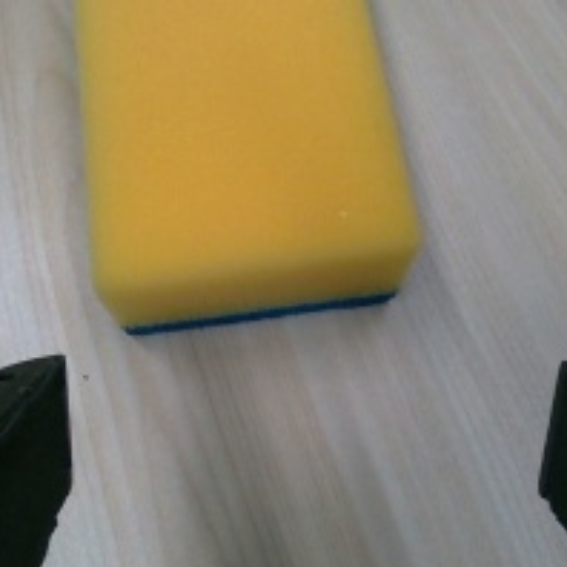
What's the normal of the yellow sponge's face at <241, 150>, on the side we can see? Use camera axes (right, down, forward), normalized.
(0.03, -0.33, -0.94)
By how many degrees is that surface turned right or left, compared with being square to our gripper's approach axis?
2 degrees left
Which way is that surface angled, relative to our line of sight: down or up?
up
